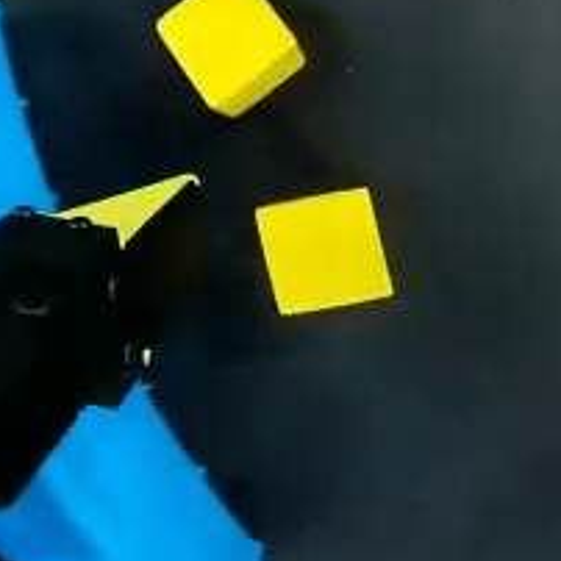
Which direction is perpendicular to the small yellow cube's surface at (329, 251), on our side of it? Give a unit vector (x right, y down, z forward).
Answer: x=-0.08, y=0.17, z=-0.98
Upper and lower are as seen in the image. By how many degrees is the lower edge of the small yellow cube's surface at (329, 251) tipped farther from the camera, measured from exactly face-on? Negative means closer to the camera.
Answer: 7
